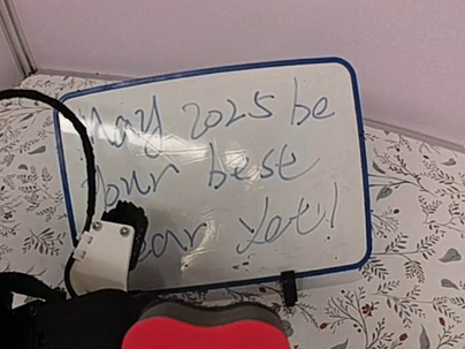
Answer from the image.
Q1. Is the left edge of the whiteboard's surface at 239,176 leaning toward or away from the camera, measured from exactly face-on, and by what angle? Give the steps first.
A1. Normal (right, down, forward): x=0.07, y=0.05, z=-1.00
Result: 5 degrees toward the camera.

